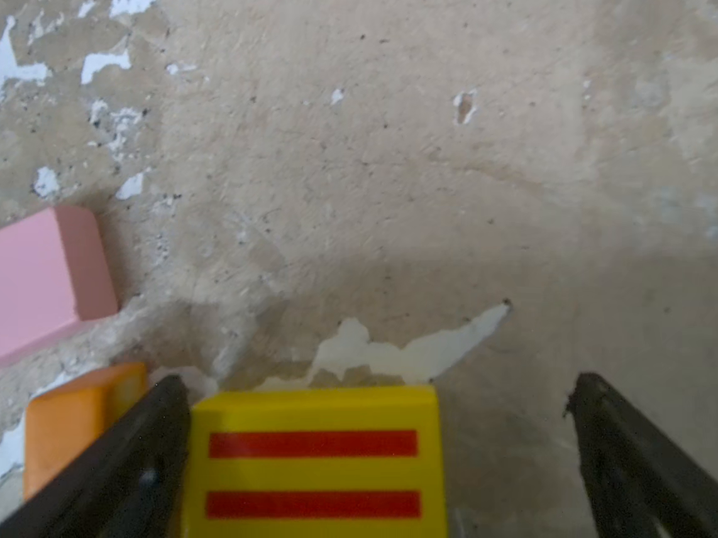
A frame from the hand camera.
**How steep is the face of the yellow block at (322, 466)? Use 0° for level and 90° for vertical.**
2 deg.

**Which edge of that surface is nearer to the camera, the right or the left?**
The right edge.

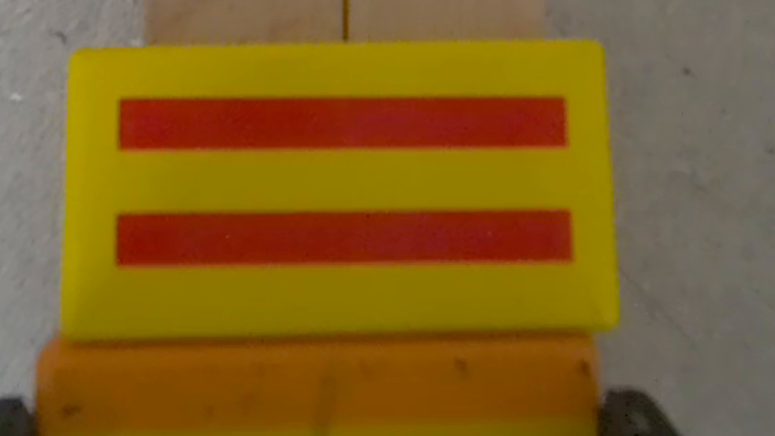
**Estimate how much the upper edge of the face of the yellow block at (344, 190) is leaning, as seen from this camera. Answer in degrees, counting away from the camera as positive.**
-6

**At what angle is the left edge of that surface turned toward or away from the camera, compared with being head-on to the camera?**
4 deg toward the camera.

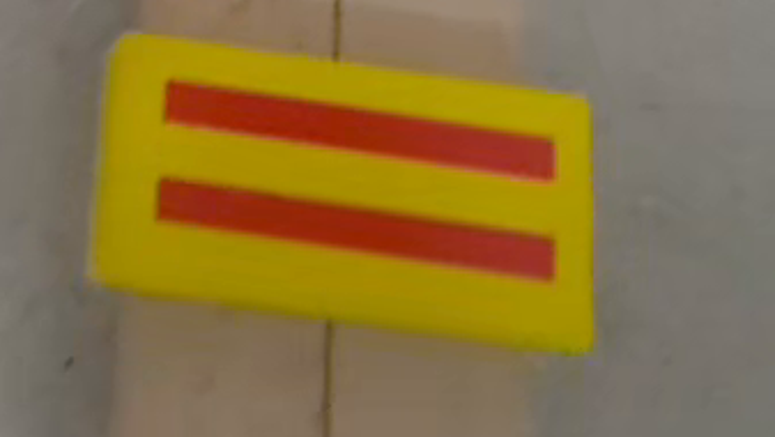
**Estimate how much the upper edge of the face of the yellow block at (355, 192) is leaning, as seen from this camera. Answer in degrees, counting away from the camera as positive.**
6

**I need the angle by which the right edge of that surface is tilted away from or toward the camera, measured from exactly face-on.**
17 deg away from the camera.

